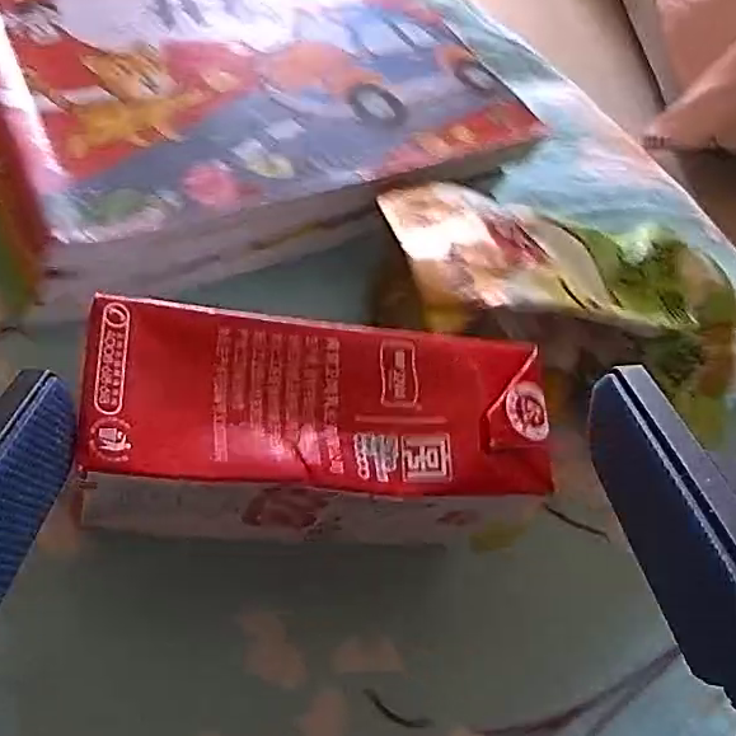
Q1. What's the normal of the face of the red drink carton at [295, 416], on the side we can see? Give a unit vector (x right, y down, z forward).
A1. (0.30, -0.38, -0.88)

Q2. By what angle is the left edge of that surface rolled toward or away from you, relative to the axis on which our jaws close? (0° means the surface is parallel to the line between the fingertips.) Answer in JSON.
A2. {"direction": "toward", "degrees": 14}

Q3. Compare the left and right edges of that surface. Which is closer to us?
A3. the left edge

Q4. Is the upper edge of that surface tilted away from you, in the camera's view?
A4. yes

